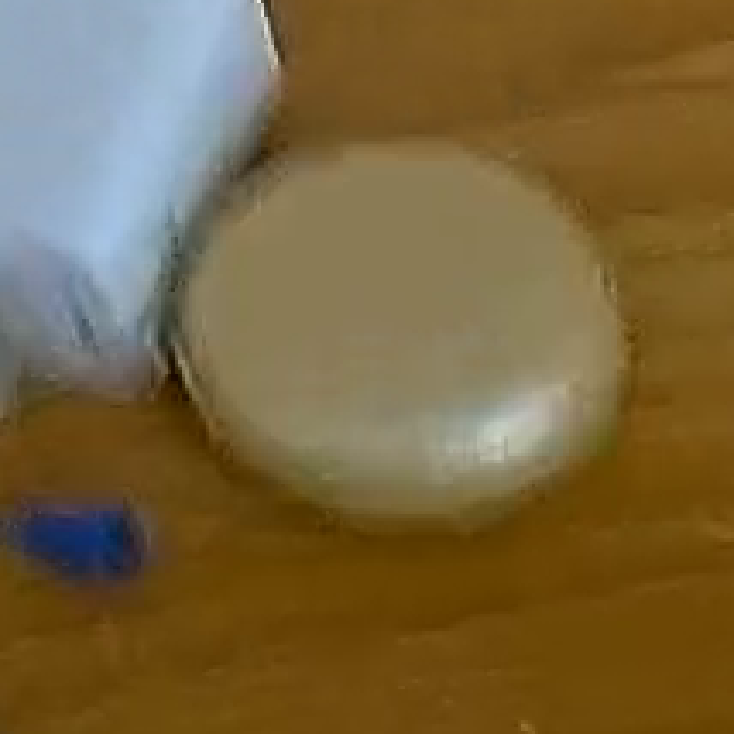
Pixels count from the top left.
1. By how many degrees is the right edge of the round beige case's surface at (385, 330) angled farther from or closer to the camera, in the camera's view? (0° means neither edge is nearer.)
8° closer.
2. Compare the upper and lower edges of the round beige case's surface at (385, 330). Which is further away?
Upper.
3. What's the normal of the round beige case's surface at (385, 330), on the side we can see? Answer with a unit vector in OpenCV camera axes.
(-0.12, -0.53, -0.84)
